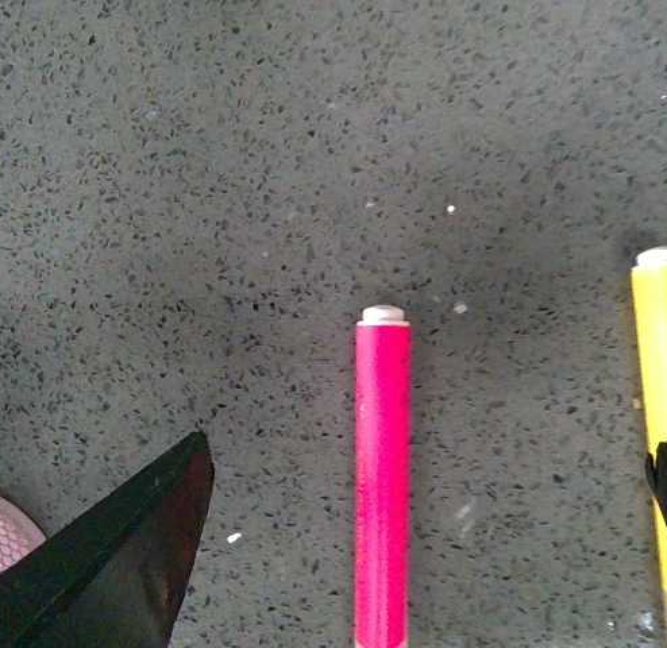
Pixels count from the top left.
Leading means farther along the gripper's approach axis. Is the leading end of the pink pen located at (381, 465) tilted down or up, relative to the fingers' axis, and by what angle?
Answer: up by 59 deg
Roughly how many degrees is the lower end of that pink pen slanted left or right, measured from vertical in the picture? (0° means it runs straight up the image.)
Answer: left by 1 deg
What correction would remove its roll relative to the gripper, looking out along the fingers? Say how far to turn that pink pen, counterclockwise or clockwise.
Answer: 0 deg
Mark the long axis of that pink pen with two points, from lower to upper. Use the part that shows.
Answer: (378, 647) and (383, 305)
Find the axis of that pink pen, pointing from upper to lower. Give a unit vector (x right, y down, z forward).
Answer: (-0.02, 1.00, -0.03)
